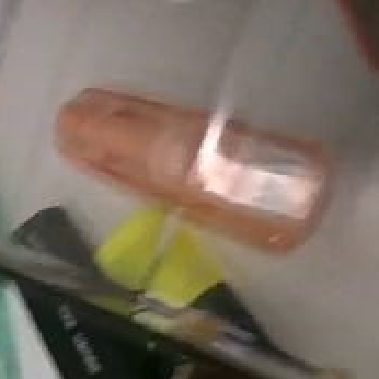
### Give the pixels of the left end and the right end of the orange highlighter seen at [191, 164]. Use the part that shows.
[57, 116] and [322, 213]

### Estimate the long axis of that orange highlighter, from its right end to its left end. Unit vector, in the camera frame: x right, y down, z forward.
x=-0.79, y=-0.30, z=0.53

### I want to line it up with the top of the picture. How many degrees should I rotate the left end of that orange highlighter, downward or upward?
turn it 20 deg down

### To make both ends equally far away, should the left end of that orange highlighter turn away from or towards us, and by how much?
turn it 33 deg towards us

